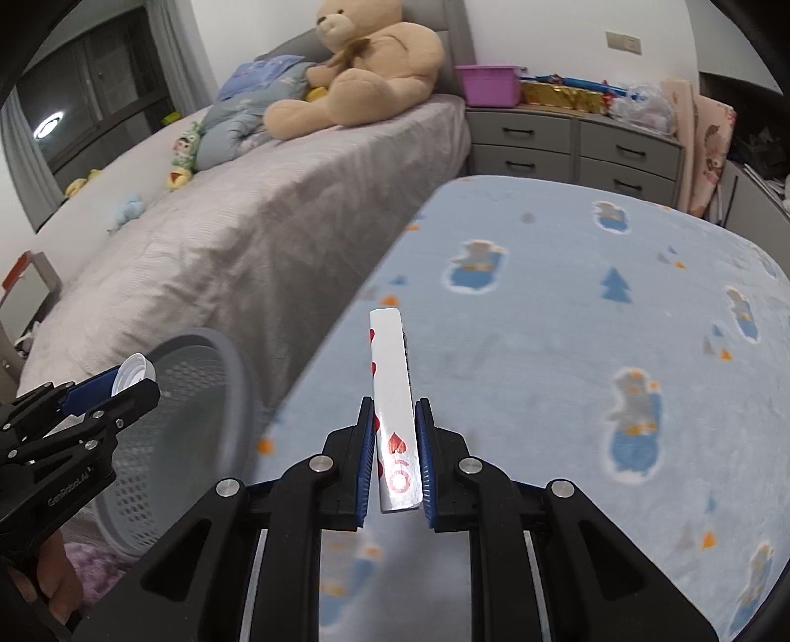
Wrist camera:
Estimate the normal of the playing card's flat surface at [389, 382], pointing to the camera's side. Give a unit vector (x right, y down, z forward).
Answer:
(-0.05, -0.64, -0.77)
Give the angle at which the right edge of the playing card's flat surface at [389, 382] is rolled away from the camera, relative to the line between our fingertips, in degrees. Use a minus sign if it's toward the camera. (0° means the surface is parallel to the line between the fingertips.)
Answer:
-3
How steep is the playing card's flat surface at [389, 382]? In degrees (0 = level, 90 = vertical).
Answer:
10°
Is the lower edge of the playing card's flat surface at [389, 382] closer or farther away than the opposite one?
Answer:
Closer
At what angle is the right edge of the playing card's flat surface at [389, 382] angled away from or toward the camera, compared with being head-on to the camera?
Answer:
Toward the camera by 4°
